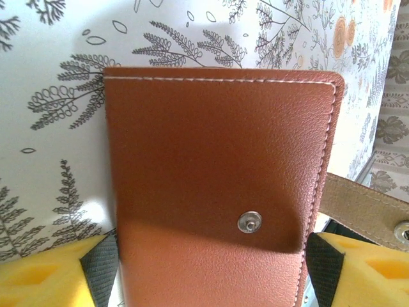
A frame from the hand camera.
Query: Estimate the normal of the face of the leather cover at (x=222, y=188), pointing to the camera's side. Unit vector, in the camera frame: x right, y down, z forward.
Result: [0.00, 0.31, -0.95]
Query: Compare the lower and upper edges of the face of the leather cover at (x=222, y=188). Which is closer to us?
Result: Upper.
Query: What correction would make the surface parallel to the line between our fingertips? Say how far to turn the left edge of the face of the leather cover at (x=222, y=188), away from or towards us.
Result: Turn it away from us by 1°.
